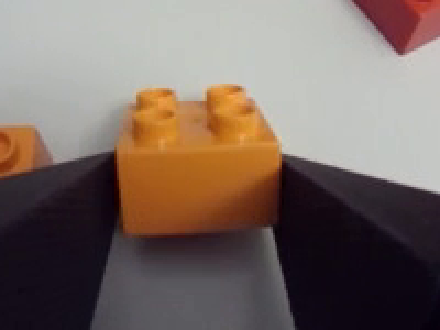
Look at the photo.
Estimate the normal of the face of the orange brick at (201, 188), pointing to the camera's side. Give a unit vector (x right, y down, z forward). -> x=0.09, y=0.40, z=-0.91
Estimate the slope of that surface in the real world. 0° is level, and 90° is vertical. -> 49°
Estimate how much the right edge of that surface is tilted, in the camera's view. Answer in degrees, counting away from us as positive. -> 4
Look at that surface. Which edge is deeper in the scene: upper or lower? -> lower
